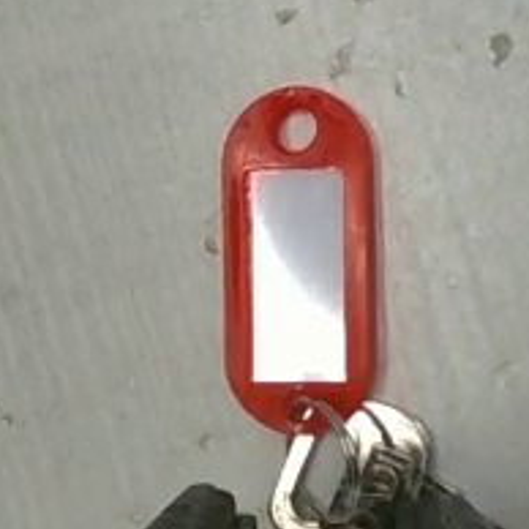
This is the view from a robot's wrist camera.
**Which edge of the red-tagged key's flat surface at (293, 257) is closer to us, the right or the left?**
right

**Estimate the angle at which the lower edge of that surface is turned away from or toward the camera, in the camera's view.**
3° toward

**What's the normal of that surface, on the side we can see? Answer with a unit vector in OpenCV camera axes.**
x=-0.33, y=-0.05, z=-0.94

